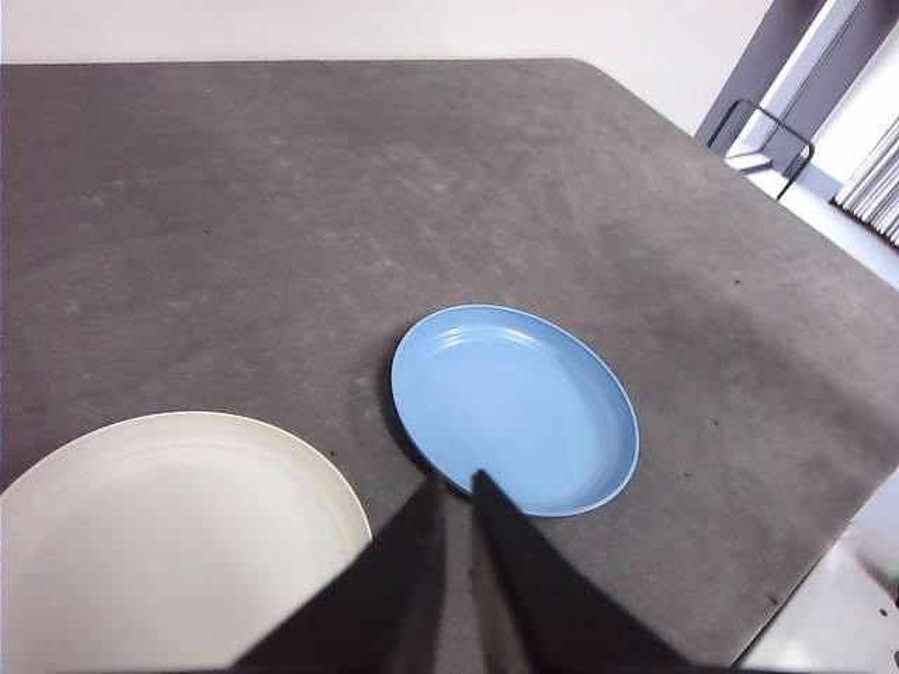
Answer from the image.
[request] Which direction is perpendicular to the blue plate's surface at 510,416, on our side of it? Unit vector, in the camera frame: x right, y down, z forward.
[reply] (0.29, -0.68, -0.68)
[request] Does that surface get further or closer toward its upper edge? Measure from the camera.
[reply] Further
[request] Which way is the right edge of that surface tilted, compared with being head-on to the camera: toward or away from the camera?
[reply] Away
